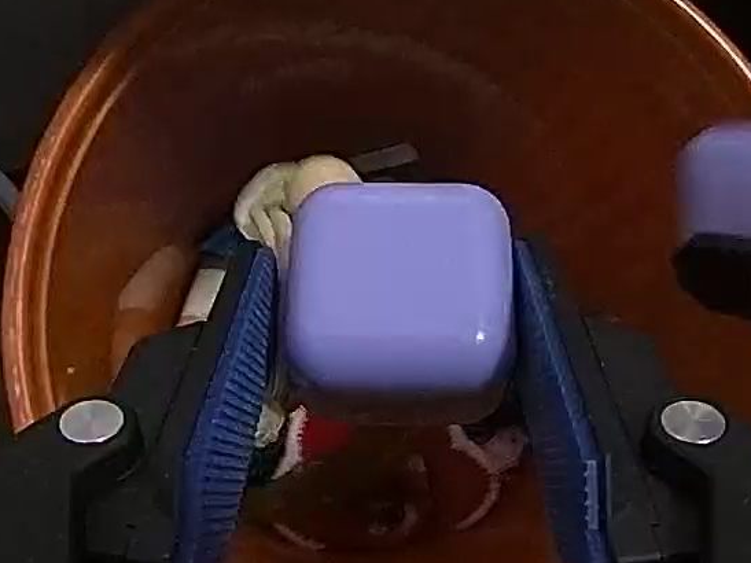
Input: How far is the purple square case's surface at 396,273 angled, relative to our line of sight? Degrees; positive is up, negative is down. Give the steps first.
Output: Normal (right, down, forward): (0.00, -0.50, -0.86)
Result: 31
